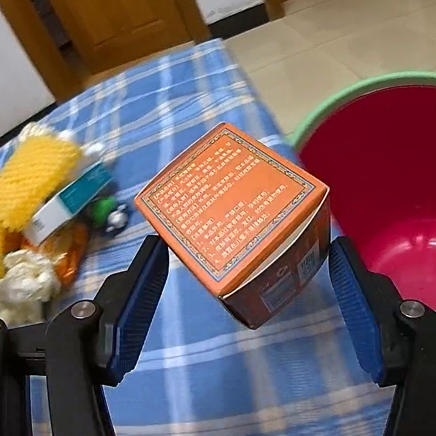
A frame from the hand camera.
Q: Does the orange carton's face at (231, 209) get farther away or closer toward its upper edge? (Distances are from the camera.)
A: Farther away
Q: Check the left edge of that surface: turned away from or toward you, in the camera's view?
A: Away from me
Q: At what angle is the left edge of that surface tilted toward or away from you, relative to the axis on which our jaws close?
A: 10° away from me
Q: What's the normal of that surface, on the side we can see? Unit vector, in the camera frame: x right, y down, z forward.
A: [-0.26, -0.45, -0.86]
